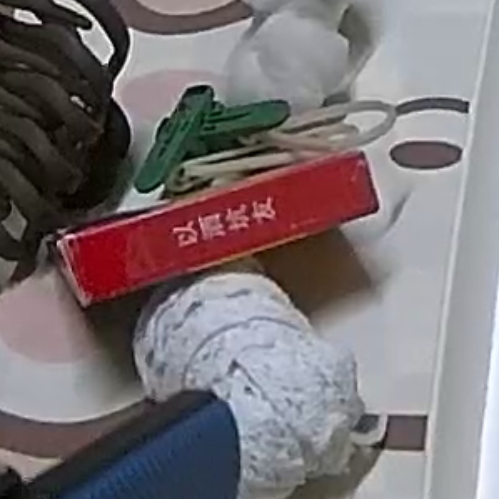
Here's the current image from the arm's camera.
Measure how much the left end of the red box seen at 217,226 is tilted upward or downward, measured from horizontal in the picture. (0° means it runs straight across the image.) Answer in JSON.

{"direction": "down", "degrees": 18}

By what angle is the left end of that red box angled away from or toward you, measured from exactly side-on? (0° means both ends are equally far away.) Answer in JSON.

{"direction": "toward", "degrees": 11}

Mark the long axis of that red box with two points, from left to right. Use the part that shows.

62,276 and 372,176

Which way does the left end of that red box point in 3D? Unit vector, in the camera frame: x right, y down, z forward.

x=-0.93, y=0.31, z=-0.20

